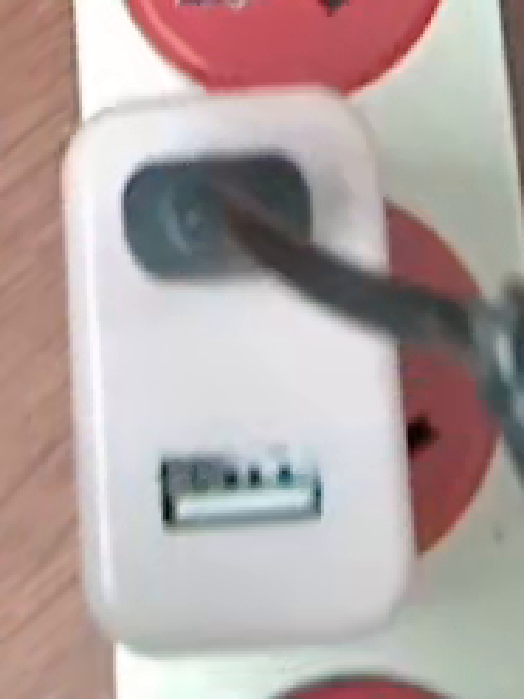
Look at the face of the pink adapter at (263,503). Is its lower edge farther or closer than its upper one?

Farther.

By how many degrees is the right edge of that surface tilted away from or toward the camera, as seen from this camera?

Away by 2°.

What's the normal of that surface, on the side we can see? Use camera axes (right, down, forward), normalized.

(0.03, 0.11, -0.99)

